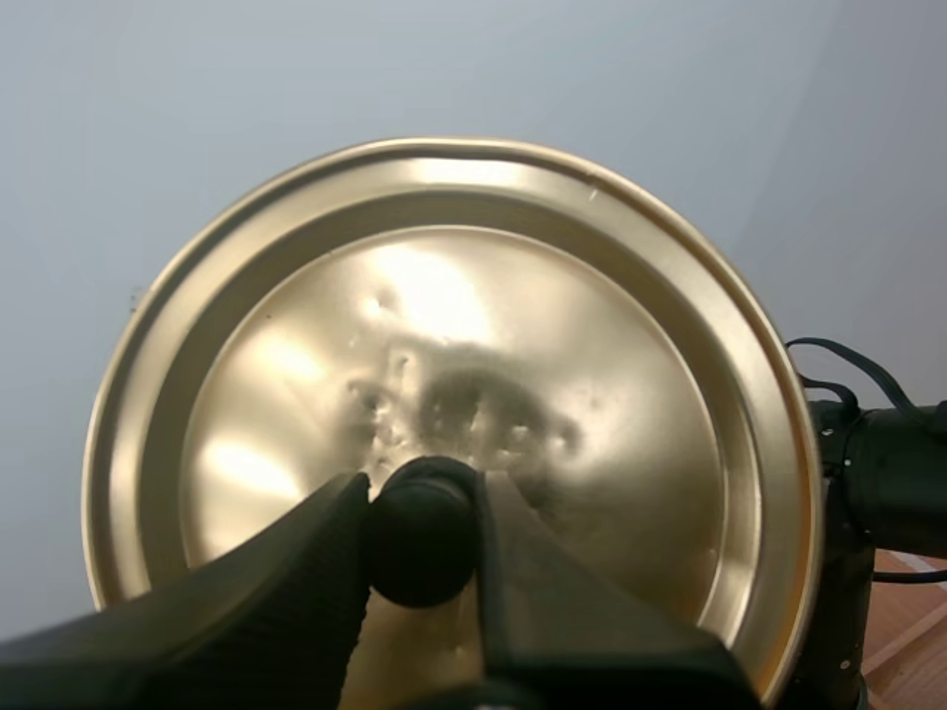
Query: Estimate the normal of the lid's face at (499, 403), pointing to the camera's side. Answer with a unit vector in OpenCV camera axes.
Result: (-0.09, 0.00, -1.00)
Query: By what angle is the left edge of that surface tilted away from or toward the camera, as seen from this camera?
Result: 3 deg away from the camera
